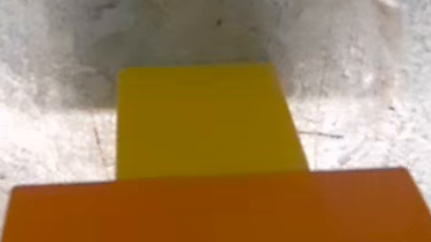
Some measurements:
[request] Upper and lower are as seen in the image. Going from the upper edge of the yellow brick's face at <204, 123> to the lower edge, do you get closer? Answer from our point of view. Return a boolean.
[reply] True
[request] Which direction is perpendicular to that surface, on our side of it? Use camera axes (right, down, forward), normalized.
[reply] (-0.04, -0.88, -0.47)
